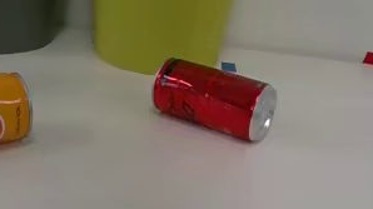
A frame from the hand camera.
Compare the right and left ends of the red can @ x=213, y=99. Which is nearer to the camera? Right
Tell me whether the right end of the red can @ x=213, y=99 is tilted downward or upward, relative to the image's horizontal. Down
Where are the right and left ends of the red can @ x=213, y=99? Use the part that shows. x=272, y=120 and x=155, y=78
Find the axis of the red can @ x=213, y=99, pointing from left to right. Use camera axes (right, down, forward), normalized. [0.86, 0.32, -0.41]
